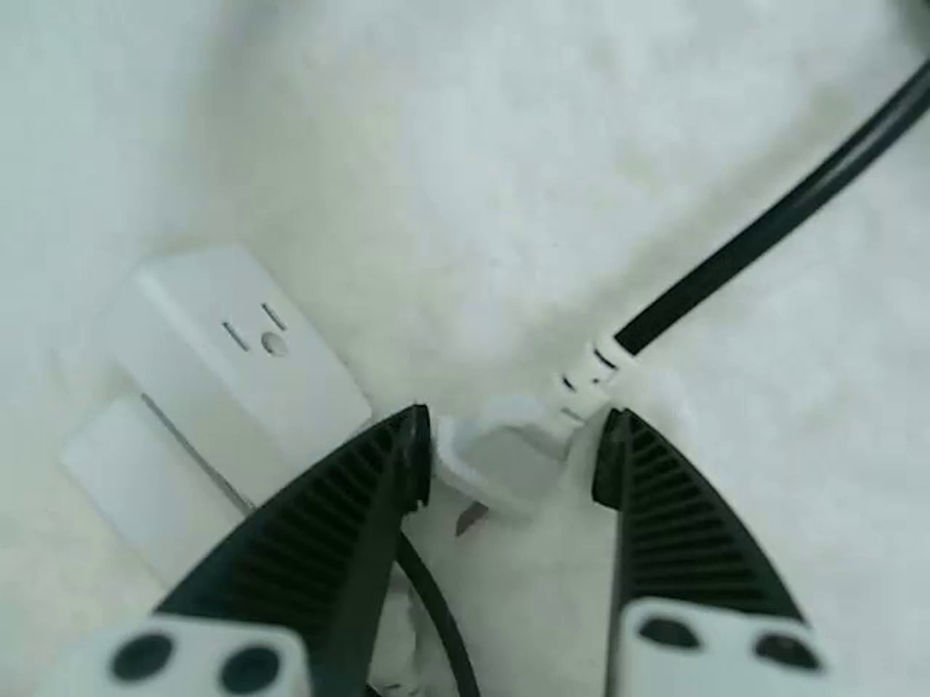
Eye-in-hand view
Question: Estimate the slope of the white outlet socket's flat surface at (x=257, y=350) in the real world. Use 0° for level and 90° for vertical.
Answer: 90 degrees

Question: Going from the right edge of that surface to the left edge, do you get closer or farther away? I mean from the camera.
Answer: closer

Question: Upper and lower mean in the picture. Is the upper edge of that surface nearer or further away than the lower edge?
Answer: further away

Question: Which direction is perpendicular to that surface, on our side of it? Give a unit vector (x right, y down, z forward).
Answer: (0.69, -0.55, -0.48)

